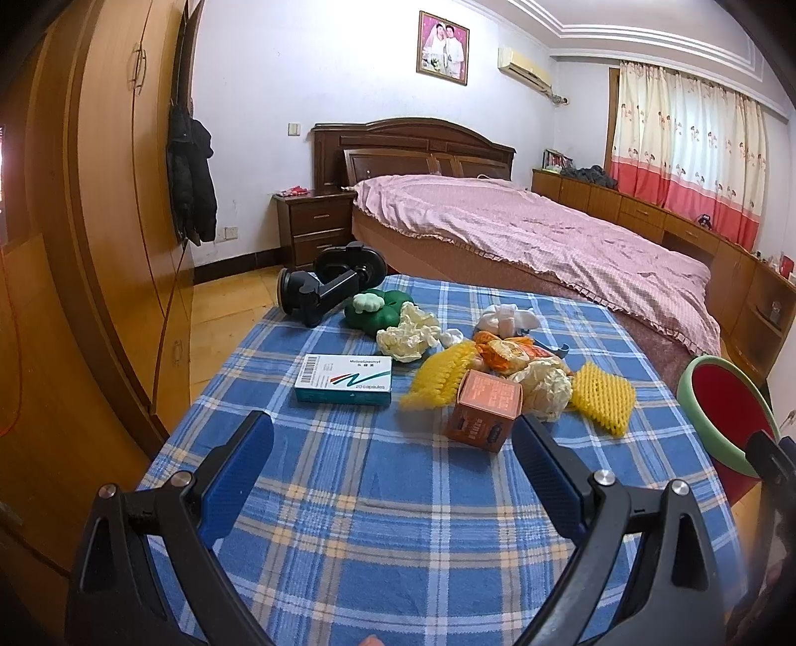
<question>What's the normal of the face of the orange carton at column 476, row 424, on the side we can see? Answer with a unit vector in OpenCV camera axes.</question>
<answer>(-0.41, 0.45, -0.79)</answer>
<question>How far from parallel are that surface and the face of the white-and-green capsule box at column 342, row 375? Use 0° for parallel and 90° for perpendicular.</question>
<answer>86°</answer>
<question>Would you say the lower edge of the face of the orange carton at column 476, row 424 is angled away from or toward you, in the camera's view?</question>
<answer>Away from me</answer>
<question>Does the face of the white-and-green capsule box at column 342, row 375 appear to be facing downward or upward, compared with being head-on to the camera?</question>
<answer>Upward</answer>
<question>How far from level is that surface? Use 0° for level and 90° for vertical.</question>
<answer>4°</answer>
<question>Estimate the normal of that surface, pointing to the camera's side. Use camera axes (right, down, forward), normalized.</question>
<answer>(0.01, -0.83, -0.56)</answer>
